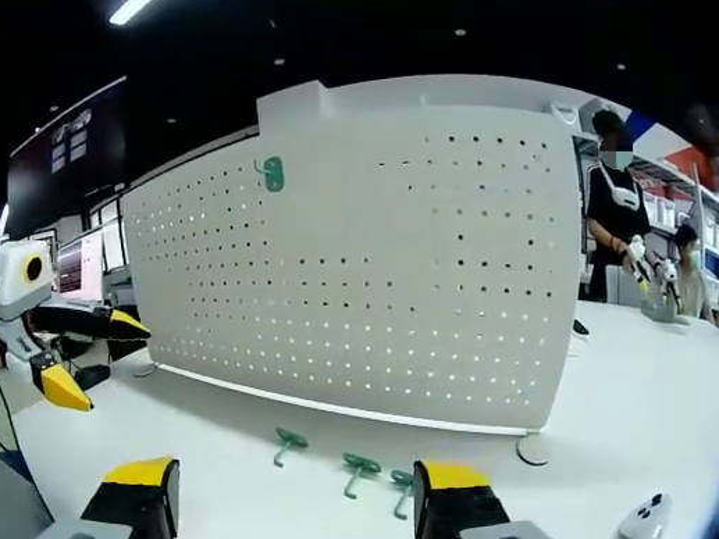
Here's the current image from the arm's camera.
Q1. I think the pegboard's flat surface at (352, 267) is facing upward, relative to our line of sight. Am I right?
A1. No

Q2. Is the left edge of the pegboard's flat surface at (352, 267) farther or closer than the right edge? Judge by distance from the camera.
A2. Farther

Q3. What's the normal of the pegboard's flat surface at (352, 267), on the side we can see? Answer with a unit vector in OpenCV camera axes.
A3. x=-0.28, y=0.15, z=-0.95

